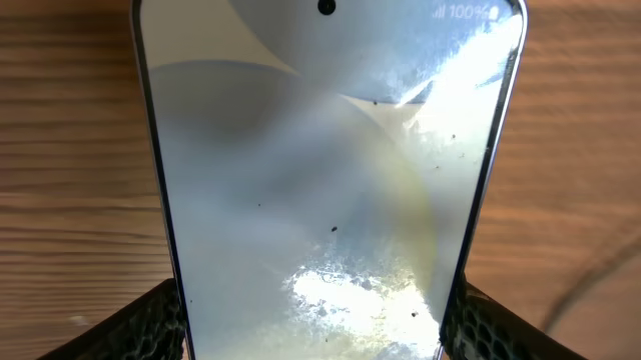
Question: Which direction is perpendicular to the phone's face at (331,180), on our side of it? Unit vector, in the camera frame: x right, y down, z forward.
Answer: (0.01, 0.35, -0.94)

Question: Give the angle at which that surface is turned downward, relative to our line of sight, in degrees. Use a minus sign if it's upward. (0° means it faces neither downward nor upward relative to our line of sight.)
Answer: 21

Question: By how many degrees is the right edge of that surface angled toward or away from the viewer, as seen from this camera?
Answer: away by 2 deg

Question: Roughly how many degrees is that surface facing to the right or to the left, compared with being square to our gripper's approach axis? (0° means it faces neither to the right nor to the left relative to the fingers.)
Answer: right by 1 deg

